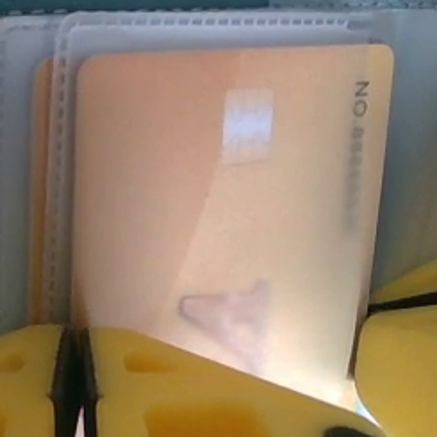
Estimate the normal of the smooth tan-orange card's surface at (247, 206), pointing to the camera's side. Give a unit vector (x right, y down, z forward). x=0.57, y=0.30, z=-0.77
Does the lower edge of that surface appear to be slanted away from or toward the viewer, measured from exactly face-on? Away
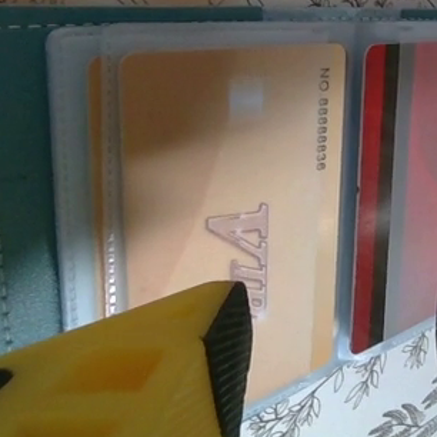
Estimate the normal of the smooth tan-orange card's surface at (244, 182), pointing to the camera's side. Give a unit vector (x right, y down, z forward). x=0.48, y=0.33, z=-0.81
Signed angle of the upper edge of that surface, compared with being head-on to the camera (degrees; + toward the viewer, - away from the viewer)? 19
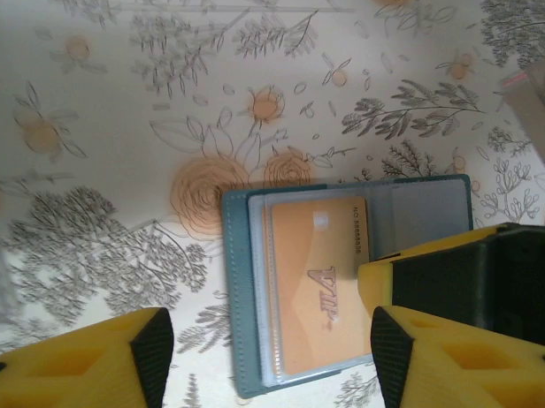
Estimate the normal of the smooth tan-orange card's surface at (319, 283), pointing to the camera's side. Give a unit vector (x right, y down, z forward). x=0.33, y=0.00, z=-0.94
